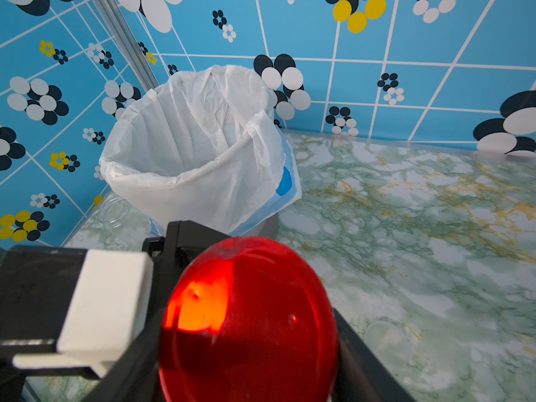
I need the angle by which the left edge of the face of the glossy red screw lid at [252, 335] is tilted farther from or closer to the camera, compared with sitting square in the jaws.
4° farther
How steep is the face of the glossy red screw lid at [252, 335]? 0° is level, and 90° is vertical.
24°
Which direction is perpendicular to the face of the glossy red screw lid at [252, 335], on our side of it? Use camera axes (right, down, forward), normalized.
x=0.05, y=-0.26, z=-0.97
